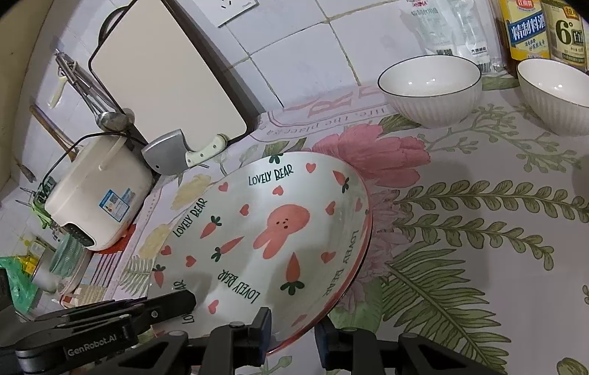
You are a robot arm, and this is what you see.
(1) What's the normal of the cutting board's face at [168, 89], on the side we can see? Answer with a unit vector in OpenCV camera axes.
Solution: (-0.28, 0.62, -0.73)
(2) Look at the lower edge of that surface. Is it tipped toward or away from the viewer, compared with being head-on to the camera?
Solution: Away from the viewer.
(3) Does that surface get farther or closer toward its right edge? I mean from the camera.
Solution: Closer.
